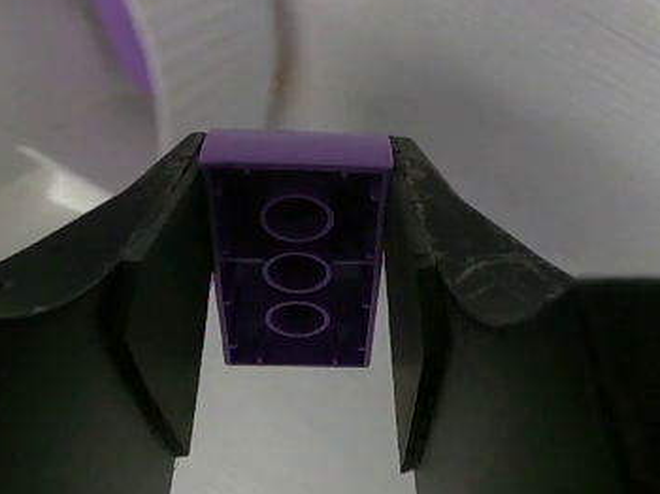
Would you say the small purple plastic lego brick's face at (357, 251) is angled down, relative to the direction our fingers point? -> no
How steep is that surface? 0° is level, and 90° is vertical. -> 25°
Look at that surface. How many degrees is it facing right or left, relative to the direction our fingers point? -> 0°
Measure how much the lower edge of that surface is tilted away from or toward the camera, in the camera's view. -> away from the camera by 47°
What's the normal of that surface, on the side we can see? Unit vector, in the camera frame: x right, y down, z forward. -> (0.00, 0.73, -0.68)
